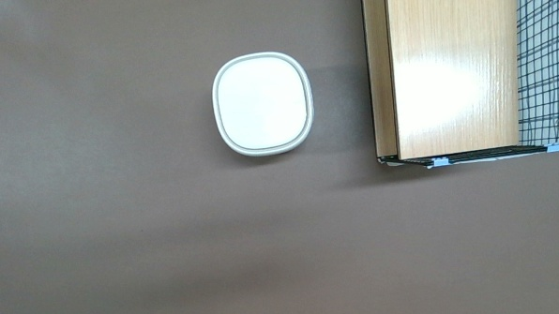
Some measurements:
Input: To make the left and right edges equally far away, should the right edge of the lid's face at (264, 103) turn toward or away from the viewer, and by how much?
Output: turn it 4 degrees away from the viewer
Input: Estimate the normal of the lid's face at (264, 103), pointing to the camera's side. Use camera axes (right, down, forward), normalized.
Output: [-0.03, -0.02, -1.00]
